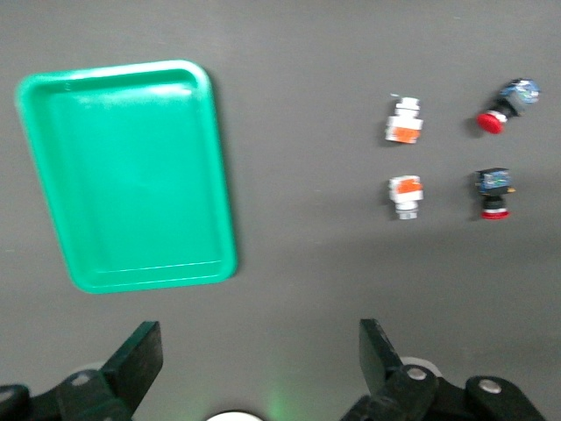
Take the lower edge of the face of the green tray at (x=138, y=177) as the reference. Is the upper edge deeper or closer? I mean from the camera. Closer
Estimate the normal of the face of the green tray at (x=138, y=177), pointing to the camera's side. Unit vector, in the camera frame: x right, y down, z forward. [0.01, 0.27, -0.96]
